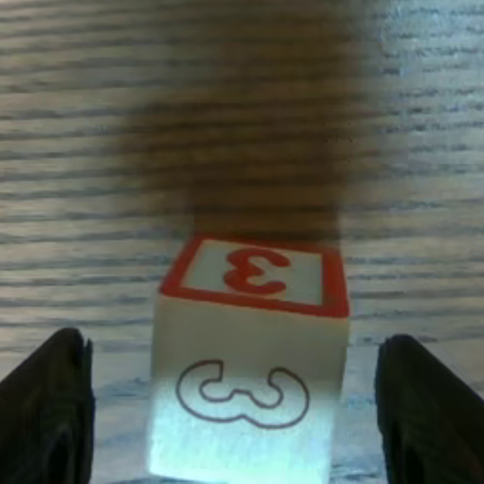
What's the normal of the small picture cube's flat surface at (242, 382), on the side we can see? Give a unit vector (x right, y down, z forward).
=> [-0.09, 0.32, -0.94]
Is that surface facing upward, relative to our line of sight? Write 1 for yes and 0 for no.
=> 0
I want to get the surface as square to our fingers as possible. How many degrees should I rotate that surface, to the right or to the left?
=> Turn it right by 4 degrees
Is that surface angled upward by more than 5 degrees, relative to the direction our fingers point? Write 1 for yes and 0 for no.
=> 1
